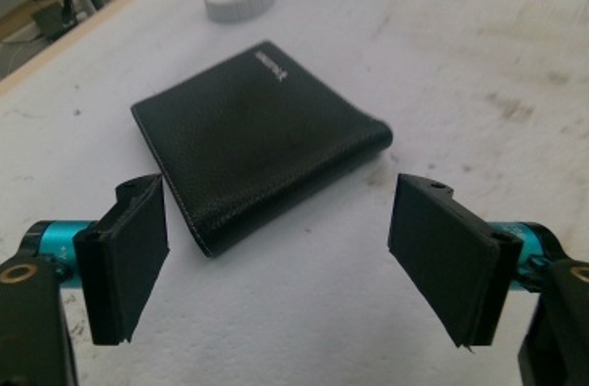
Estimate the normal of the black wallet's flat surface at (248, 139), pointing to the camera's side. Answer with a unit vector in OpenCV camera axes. [-0.11, -0.58, -0.81]
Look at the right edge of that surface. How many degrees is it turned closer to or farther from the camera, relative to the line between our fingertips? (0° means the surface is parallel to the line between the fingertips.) closer to the camera by 12 deg
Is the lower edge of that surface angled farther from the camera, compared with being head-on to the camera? no
